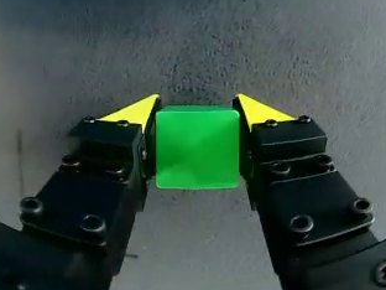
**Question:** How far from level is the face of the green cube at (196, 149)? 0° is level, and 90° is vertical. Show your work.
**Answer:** Normal (right, down, forward): [-0.03, 0.18, -0.98]
Up: [0.00, 0.22, -0.98]
Result: 3 deg

